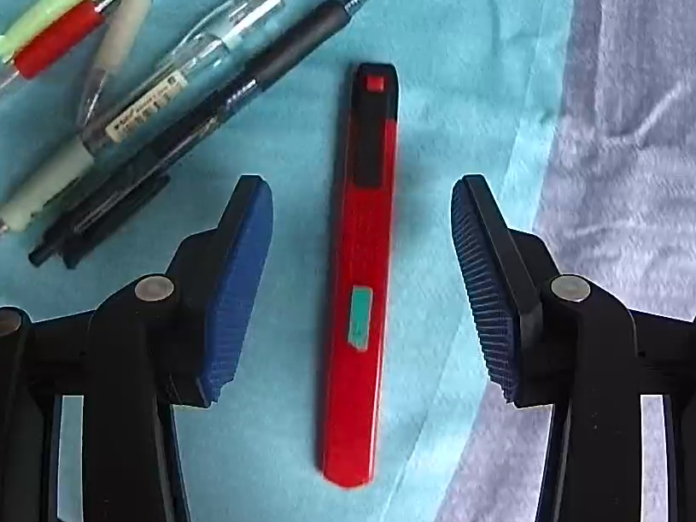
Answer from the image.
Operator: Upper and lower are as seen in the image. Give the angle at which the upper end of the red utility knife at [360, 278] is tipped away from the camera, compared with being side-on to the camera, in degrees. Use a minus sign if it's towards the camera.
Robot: -2
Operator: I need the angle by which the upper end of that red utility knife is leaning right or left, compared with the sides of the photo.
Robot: 4° right
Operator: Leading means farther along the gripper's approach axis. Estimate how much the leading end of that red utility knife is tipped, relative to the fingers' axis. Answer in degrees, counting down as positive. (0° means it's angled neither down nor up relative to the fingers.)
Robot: -52
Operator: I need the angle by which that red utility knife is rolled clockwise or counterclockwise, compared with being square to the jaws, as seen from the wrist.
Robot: 5° clockwise
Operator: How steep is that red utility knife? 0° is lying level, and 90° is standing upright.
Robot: 3°
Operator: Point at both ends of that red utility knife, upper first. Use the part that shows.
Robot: [374, 63] and [345, 489]
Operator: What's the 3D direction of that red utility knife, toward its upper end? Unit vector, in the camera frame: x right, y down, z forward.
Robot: [0.07, -1.00, 0.00]
